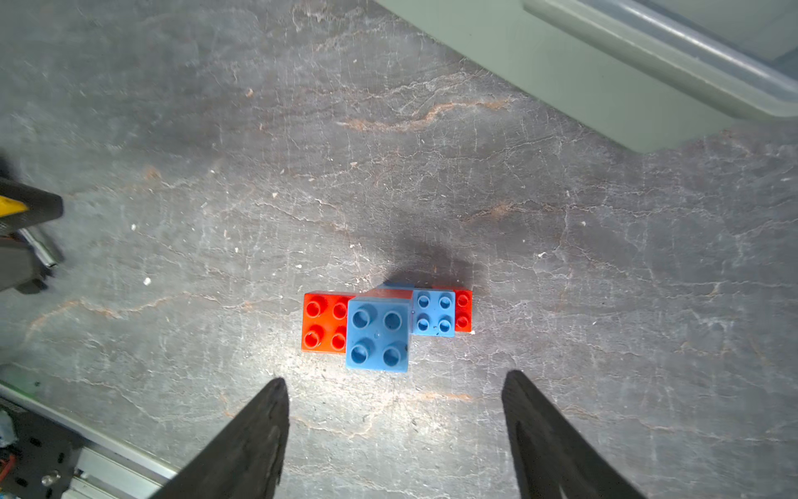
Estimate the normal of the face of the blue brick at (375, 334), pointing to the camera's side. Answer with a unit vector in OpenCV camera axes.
(-0.09, -0.05, -0.99)
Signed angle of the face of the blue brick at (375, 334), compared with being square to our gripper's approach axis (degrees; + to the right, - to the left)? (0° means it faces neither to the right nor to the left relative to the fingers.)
-7
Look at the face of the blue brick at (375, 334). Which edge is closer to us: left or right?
right
